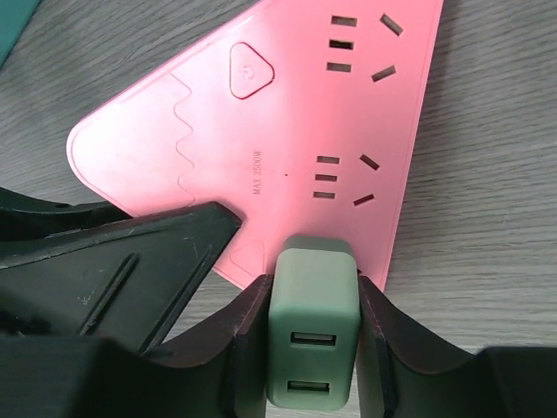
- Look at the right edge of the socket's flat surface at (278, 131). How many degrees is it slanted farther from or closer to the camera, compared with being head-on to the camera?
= closer to the camera by 4 deg
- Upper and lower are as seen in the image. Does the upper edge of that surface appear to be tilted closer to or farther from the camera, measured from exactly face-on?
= closer to the camera
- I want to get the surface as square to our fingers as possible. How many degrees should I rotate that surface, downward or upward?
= turn it downward by 24 deg
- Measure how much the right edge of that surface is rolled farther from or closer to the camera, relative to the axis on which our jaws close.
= farther from the camera by 2 deg
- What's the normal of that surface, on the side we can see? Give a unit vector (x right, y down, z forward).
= x=-0.07, y=0.36, z=-0.93
